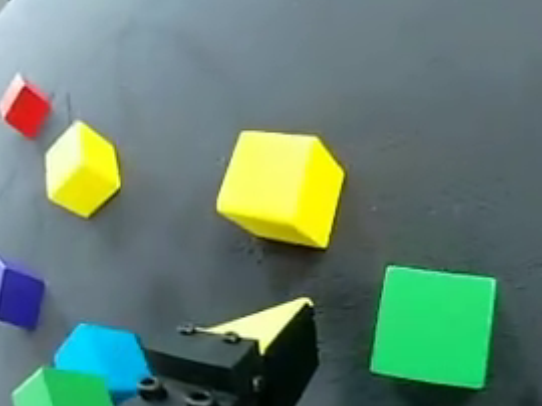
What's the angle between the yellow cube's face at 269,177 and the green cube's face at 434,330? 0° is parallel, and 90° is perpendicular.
1 deg.
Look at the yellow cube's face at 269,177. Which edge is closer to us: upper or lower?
The lower edge.
